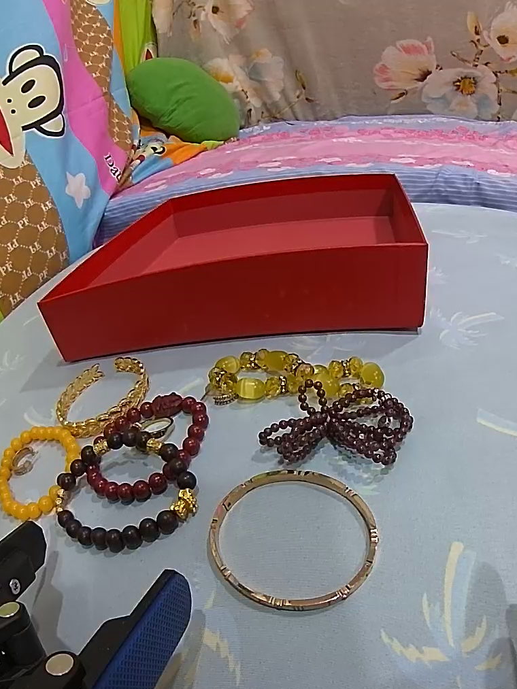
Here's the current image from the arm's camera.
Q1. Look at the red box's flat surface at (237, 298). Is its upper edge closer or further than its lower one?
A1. closer

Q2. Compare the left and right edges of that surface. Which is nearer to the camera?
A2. right

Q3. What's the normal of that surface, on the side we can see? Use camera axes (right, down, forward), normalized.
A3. x=-0.17, y=0.58, z=-0.80

